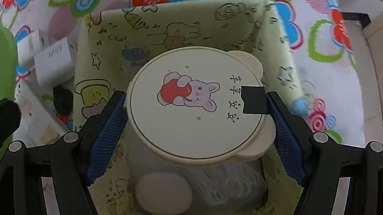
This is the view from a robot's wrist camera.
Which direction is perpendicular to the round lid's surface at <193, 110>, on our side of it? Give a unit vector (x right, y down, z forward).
x=-0.01, y=-0.47, z=-0.88
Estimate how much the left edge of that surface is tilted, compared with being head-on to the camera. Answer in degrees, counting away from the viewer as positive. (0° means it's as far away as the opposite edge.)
0
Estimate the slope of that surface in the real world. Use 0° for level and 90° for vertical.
22°.
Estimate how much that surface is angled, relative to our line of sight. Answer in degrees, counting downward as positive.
-27
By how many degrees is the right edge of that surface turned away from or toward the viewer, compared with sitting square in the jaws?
0°.
